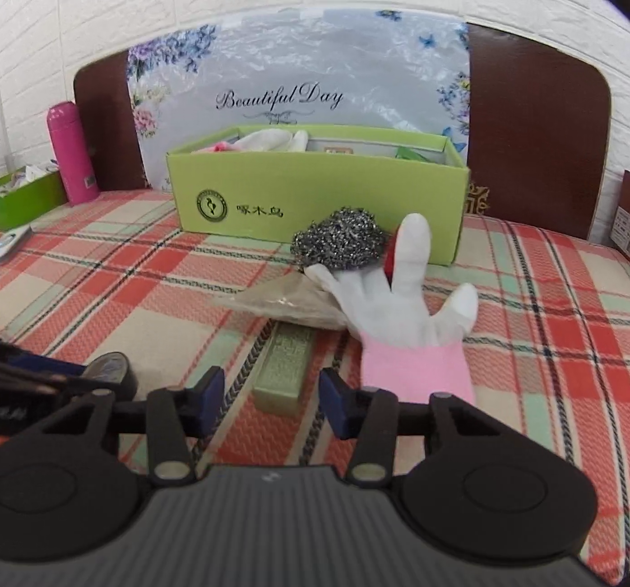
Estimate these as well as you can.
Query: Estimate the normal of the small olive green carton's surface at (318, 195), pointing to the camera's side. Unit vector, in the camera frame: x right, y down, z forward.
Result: [-0.28, 0.59, -0.75]
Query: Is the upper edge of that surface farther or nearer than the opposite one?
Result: nearer
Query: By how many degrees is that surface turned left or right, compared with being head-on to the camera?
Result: left by 16°
